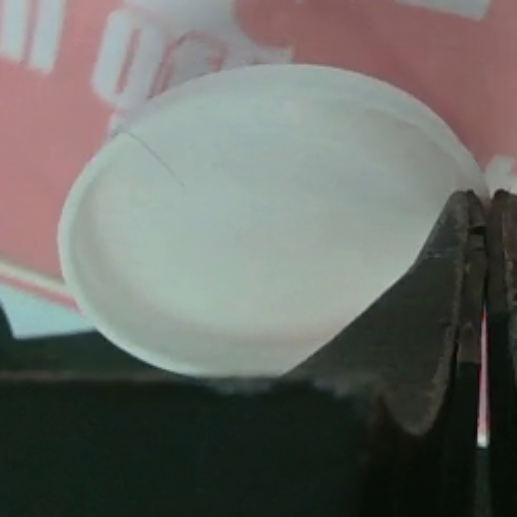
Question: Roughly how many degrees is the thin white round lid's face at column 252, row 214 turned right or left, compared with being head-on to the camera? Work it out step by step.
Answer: Normal (right, down, forward): x=-0.08, y=0.64, z=-0.77
Result: 7° left

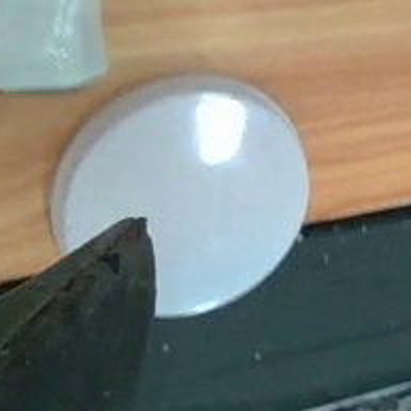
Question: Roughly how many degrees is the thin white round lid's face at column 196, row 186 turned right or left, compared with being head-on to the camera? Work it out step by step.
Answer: Normal (right, down, forward): x=0.27, y=0.44, z=-0.86
Result: 17° right

